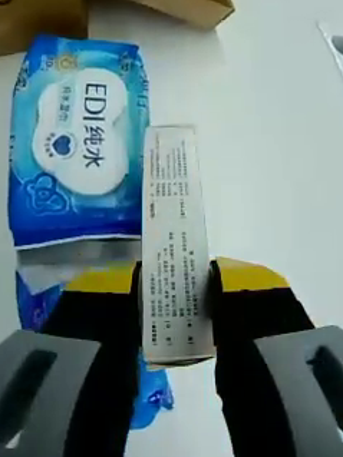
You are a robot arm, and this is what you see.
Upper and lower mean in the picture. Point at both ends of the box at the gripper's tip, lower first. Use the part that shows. (179,366) and (170,126)
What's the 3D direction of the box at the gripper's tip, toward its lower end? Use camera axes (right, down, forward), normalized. x=0.03, y=0.93, z=-0.35
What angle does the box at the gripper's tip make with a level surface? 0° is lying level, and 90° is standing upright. 14°.
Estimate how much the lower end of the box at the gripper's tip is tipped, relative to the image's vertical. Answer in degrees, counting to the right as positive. 2
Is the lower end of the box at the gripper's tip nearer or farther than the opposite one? Nearer.
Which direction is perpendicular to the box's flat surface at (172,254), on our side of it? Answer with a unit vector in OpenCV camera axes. x=0.00, y=-0.35, z=-0.94
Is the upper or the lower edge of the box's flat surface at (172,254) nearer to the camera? The lower edge.
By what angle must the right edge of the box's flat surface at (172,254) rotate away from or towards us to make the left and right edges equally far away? 0°.
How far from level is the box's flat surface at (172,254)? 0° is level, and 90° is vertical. 15°.
